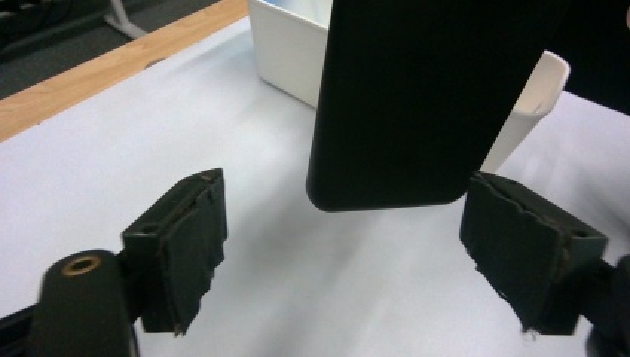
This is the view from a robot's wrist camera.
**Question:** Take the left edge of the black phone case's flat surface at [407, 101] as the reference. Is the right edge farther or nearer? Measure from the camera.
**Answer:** farther

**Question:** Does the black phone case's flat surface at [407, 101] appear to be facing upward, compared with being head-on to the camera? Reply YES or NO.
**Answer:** NO

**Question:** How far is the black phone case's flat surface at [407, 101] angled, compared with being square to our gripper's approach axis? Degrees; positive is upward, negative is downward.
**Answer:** -20

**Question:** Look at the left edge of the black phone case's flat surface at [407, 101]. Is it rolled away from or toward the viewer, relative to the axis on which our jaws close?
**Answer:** toward

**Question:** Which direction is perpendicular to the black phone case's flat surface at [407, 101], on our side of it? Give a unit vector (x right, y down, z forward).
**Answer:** (0.19, 0.60, -0.77)

